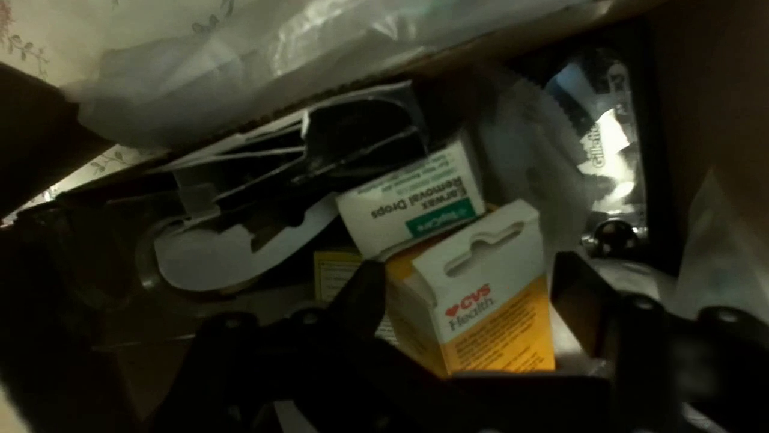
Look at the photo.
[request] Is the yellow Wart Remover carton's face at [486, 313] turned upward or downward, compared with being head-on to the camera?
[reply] Downward
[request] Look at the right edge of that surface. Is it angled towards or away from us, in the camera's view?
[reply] Away from us
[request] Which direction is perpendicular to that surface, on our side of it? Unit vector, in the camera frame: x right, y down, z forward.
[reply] x=0.54, y=0.23, z=-0.81
